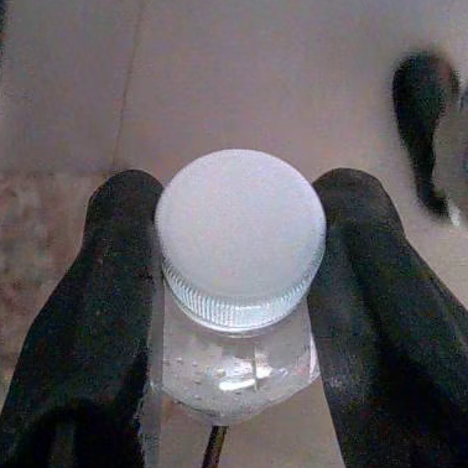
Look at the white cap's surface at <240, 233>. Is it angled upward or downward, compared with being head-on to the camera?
up
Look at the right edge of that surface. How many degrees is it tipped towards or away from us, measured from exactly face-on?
3° away
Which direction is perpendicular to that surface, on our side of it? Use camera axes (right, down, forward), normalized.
(0.03, -0.43, -0.90)
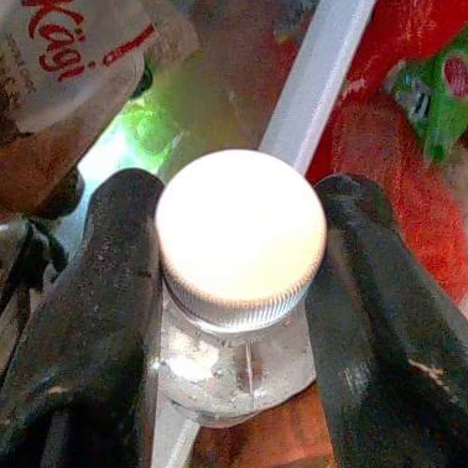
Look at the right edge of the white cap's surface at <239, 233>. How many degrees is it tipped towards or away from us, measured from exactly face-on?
4° away
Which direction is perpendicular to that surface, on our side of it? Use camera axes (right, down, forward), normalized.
(0.06, -0.34, -0.94)
